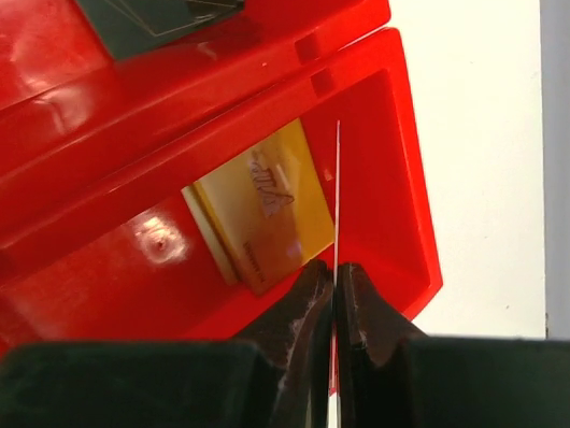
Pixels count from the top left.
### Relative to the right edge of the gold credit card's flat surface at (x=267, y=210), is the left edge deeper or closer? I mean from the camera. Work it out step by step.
Normal (right, down, forward): x=0.51, y=0.31, z=-0.80
Result: Closer

